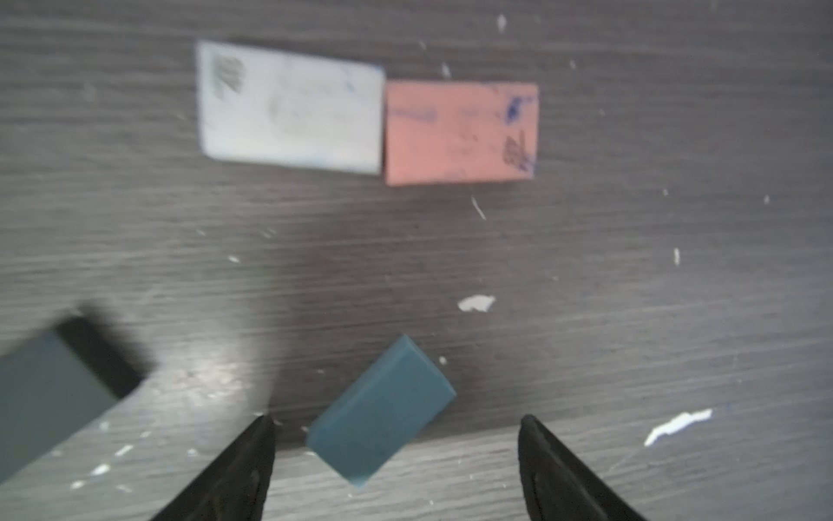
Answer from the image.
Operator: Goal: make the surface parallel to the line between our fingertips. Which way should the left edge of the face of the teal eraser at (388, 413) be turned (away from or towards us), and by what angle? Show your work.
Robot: Normal (right, down, forward): [0.19, 0.15, -0.97]
Line between the fingertips: [1.00, 0.01, 0.03]
Result: Turn it 9 degrees away from us.
